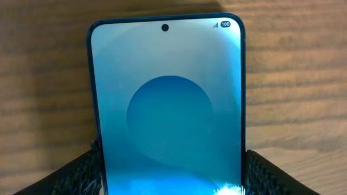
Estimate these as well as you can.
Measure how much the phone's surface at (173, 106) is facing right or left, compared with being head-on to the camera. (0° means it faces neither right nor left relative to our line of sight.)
right by 2°
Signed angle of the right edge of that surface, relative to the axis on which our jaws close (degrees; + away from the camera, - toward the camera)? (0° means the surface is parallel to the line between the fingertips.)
3
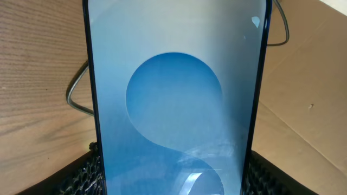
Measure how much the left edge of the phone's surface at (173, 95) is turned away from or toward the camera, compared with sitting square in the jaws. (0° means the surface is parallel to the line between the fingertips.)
0°
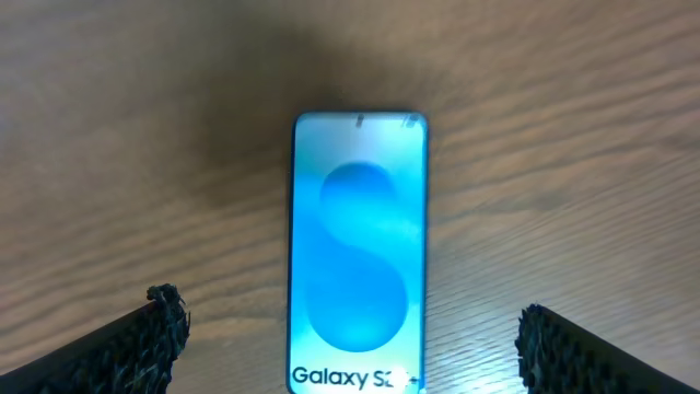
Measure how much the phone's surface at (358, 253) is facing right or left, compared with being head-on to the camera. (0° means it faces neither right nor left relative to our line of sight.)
left by 1°
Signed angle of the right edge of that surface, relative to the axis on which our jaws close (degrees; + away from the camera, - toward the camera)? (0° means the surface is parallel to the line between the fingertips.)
-2
